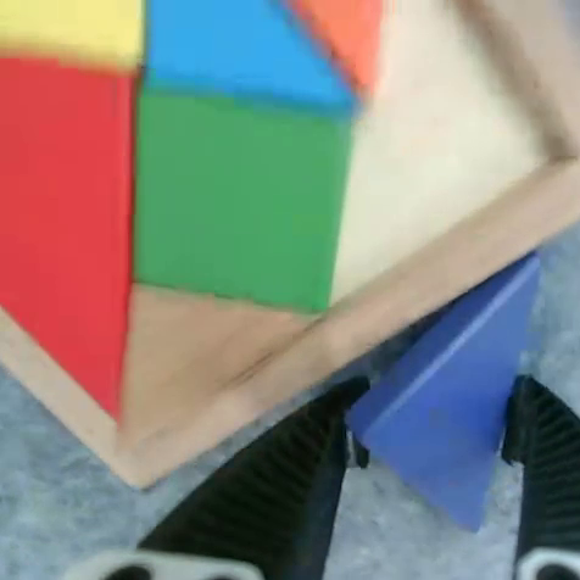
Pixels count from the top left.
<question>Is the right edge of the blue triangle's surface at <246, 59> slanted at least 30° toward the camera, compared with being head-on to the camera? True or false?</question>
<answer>false</answer>
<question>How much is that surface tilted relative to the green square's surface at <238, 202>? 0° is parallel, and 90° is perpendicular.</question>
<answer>2°</answer>
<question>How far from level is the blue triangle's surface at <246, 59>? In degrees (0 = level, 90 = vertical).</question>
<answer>1°</answer>
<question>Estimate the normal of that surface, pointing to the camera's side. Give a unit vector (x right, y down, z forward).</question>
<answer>x=-0.17, y=0.40, z=-0.90</answer>
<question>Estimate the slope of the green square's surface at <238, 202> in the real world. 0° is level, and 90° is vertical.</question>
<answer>1°</answer>
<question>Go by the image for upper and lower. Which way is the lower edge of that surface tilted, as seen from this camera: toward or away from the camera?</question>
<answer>away from the camera</answer>
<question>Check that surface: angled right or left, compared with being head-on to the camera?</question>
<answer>left</answer>
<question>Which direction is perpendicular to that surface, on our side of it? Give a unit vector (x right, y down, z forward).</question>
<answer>x=-0.19, y=0.36, z=-0.91</answer>
